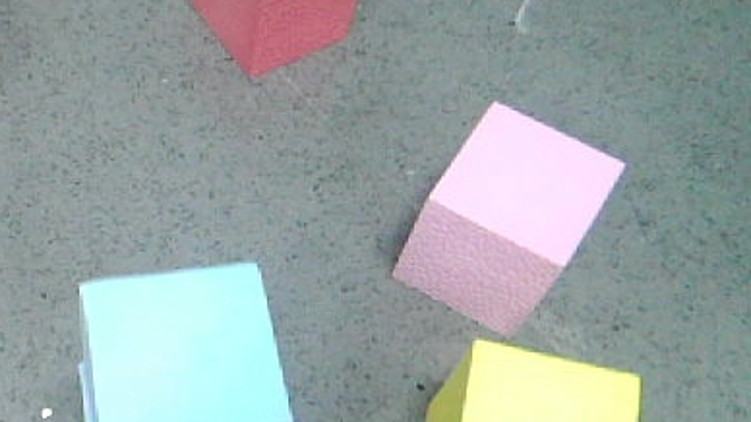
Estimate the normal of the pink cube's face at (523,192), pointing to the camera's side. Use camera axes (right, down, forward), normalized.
x=0.22, y=-0.59, z=-0.77
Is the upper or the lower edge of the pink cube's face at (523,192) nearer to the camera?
The lower edge
